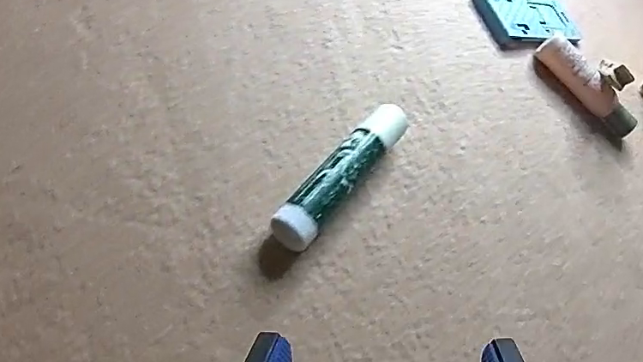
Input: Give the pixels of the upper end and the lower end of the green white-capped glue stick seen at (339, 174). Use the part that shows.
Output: (401, 108) and (278, 241)
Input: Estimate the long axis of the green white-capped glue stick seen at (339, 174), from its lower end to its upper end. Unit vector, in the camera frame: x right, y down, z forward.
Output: x=0.58, y=-0.61, z=0.54
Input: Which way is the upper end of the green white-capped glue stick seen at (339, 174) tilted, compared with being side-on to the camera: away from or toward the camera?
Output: away
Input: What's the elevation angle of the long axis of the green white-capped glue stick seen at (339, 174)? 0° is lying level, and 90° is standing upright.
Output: 1 deg
